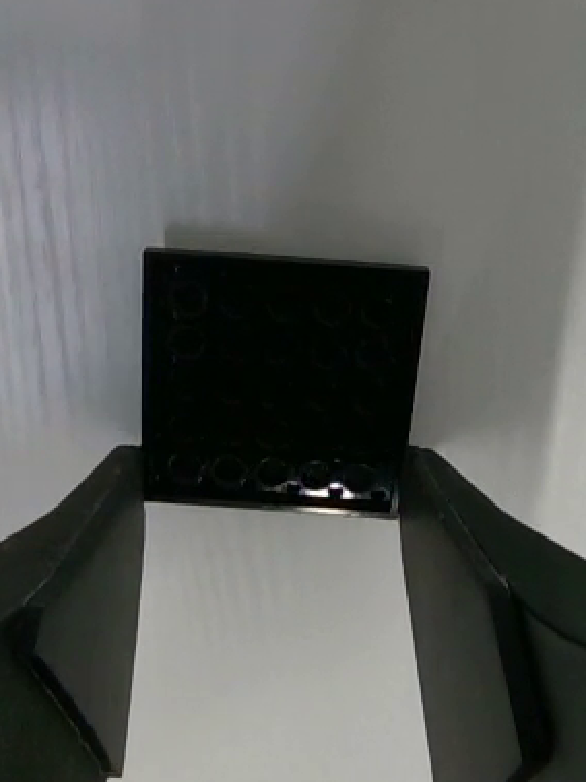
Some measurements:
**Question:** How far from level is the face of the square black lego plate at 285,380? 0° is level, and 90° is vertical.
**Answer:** 9°.

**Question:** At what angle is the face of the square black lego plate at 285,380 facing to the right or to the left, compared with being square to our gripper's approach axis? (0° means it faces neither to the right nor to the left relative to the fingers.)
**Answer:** To the left by 2°.

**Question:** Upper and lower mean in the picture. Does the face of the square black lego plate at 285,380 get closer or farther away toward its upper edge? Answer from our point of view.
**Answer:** Closer.

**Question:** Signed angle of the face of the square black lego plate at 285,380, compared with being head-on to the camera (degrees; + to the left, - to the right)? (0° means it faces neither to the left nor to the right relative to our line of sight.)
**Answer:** 2

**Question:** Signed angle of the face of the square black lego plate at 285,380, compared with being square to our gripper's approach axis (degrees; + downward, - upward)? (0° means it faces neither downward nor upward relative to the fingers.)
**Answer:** -32

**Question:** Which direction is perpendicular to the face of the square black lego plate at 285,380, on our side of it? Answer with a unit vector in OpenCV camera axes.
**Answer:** x=-0.02, y=0.35, z=-0.94

